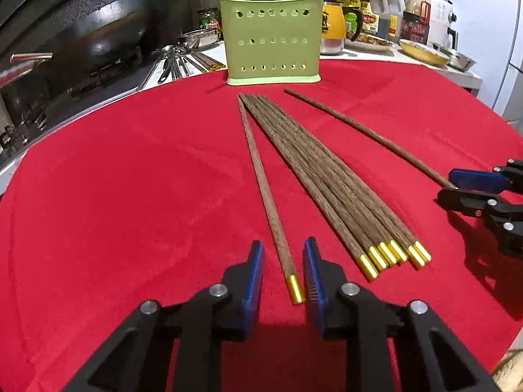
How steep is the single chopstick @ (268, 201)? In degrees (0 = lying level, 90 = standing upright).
0 degrees.
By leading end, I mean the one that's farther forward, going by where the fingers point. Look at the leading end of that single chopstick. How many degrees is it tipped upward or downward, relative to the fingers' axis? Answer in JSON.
{"direction": "up", "degrees": 33}
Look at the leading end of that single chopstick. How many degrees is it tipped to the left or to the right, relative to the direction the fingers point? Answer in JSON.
{"direction": "left", "degrees": 17}
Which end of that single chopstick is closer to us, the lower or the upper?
Lower.
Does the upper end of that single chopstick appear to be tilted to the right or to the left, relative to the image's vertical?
Left.
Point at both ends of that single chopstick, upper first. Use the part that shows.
(239, 97) and (299, 304)
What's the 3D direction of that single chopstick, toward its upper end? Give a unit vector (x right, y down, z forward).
(-0.20, -0.74, 0.65)
